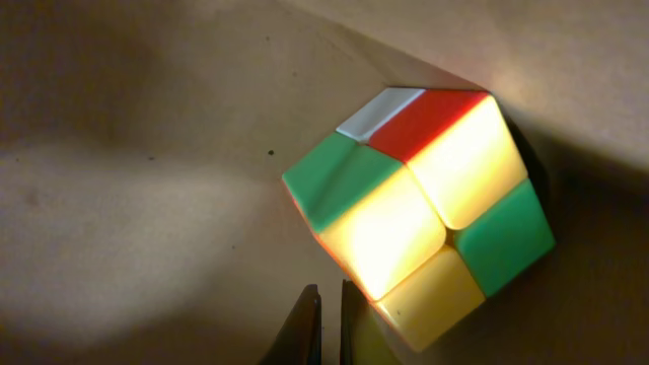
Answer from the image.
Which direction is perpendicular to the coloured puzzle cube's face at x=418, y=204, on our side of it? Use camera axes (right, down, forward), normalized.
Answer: (0.25, 0.28, -0.93)
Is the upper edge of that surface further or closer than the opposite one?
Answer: closer
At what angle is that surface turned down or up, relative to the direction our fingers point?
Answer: up by 8 degrees
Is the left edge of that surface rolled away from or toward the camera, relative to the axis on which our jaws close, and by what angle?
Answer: toward the camera by 15 degrees
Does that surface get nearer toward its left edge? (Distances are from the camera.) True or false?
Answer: true
